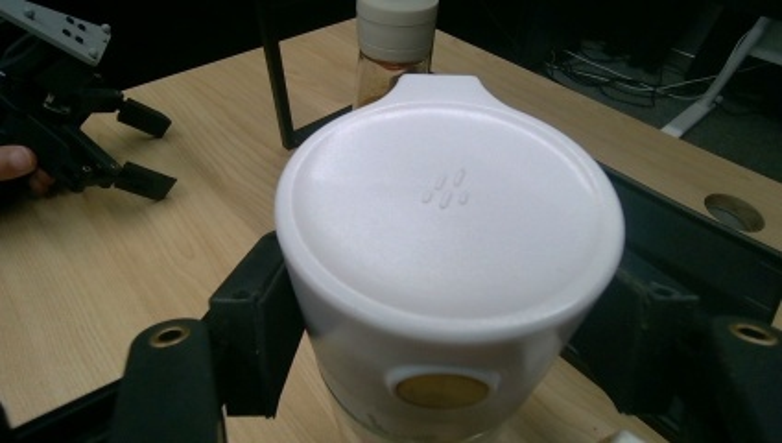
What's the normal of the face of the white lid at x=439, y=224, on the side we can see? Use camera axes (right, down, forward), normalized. [-0.01, -0.62, -0.79]
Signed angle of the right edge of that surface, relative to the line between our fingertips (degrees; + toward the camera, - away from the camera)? 1
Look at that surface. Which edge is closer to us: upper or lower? The lower edge
